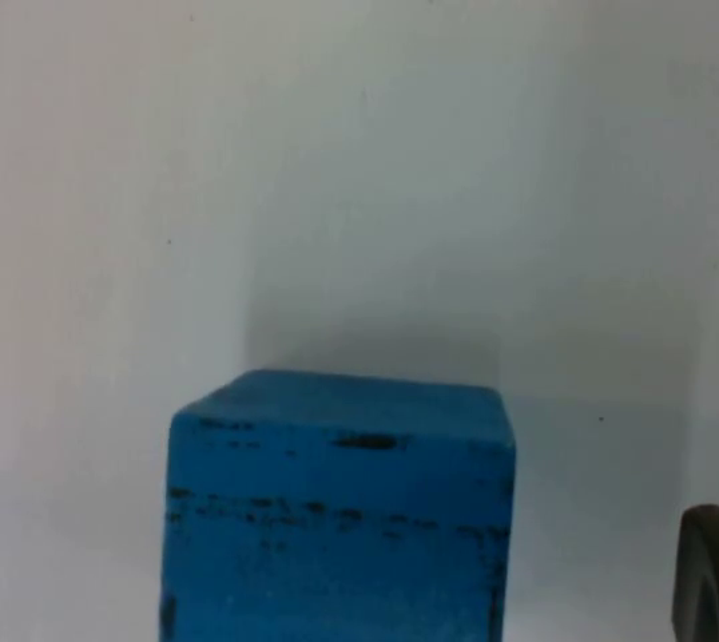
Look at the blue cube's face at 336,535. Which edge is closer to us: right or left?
the right edge
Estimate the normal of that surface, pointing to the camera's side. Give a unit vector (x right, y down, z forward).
x=-0.14, y=0.04, z=-0.99
